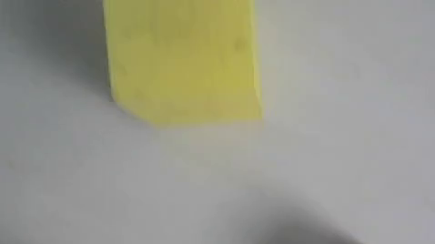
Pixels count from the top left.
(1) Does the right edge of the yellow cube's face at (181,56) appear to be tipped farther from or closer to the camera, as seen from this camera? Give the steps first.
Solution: Normal (right, down, forward): x=-0.15, y=-0.09, z=-0.98
Result: closer to the camera
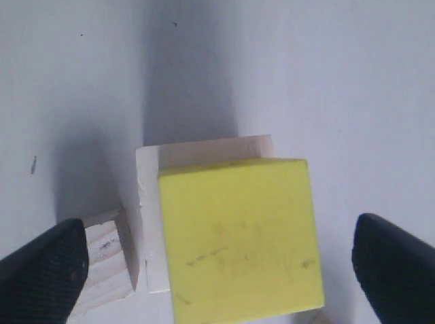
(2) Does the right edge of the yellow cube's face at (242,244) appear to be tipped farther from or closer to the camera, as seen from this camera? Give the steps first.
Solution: Normal (right, down, forward): x=0.13, y=0.02, z=-0.99
Result: farther from the camera
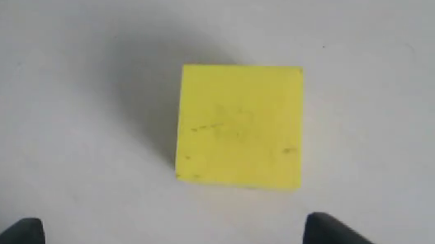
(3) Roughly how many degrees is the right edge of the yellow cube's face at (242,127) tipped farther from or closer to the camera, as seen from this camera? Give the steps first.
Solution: Normal (right, down, forward): x=-0.07, y=-0.20, z=-0.98
Result: 0 degrees
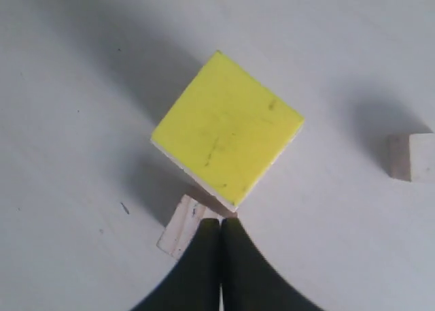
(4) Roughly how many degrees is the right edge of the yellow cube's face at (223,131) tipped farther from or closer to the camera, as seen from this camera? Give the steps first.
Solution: Normal (right, down, forward): x=-0.11, y=0.03, z=-0.99
Result: closer to the camera by 5 degrees
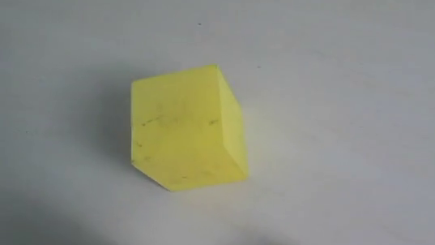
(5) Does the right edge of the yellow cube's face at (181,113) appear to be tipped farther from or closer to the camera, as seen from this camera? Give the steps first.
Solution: Normal (right, down, forward): x=-0.30, y=-0.46, z=-0.84
Result: closer to the camera
